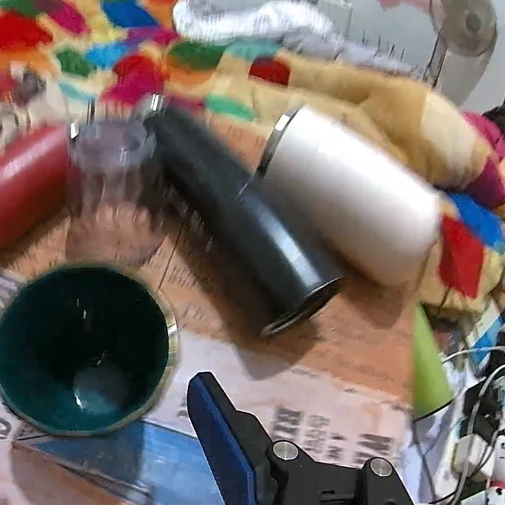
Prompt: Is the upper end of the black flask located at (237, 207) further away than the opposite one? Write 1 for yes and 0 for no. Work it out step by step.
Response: Ends: upper (148, 109); lower (312, 315)
Axis, lower to upper (right, down, forward): x=-0.55, y=-0.75, z=0.37
Result: 1

